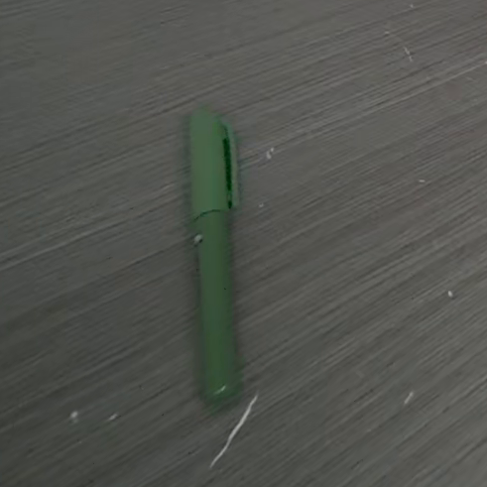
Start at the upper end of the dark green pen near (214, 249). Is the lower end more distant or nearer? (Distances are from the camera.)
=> Nearer.
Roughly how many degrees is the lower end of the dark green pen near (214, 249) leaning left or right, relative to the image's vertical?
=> 1 degree right.
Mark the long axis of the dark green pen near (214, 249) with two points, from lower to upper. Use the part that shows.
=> (217, 406) and (212, 106)
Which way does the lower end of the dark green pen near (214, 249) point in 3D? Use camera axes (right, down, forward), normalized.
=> (0.14, 0.86, -0.50)
